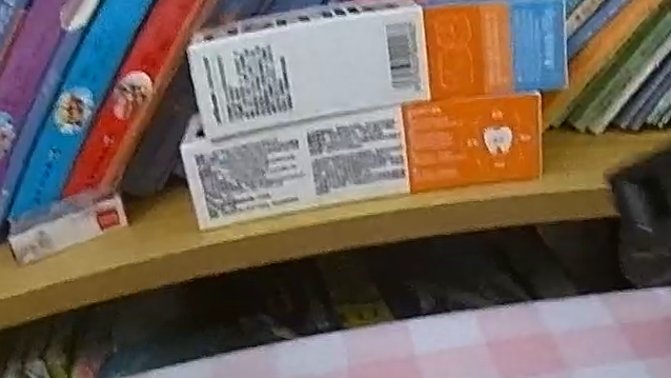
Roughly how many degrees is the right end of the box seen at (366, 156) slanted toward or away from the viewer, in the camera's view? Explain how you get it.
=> Ends: right (545, 134); left (188, 192)
Axis, left to right (right, down, forward): (0.99, -0.17, 0.01)
Result: Away from the viewer by 3°
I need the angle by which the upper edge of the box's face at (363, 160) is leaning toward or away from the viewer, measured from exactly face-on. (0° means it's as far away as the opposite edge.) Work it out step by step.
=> Normal (right, down, forward): (0.06, 0.32, -0.95)
Result: Toward the viewer by 17°
